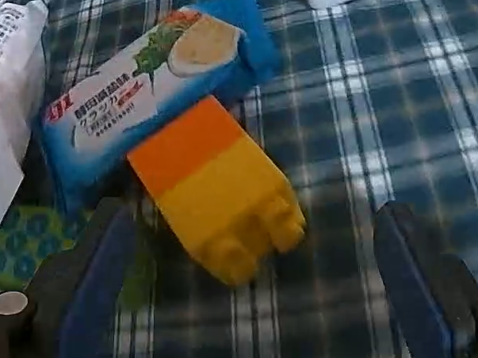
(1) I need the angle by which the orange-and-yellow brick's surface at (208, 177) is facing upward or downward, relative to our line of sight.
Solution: up by 25 degrees
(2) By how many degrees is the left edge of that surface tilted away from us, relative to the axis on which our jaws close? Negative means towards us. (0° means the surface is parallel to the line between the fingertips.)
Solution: 13
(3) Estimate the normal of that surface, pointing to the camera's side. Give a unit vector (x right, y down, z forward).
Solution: [-0.25, -0.40, -0.88]
